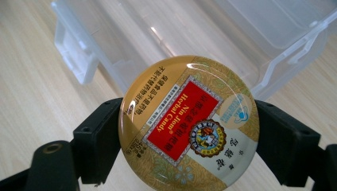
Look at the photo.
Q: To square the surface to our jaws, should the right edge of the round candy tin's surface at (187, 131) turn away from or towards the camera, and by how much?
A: turn it 1° away from the camera
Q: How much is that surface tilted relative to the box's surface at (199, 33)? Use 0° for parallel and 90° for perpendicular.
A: 8°
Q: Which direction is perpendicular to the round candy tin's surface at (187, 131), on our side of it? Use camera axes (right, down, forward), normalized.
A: [0.00, -0.13, -0.99]
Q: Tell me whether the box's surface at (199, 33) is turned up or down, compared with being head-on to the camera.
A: up
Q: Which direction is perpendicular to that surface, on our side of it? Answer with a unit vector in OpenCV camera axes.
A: [0.03, -0.25, -0.97]
